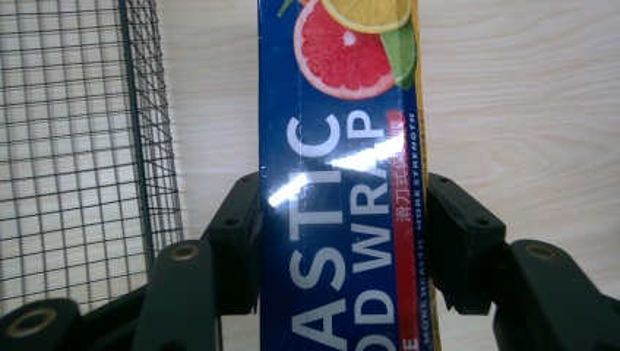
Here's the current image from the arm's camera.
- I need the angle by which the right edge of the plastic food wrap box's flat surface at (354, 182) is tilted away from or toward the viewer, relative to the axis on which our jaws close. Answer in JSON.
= {"direction": "toward", "degrees": 1}
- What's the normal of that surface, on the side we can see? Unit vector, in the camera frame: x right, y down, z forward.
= (-0.01, -0.16, -0.99)
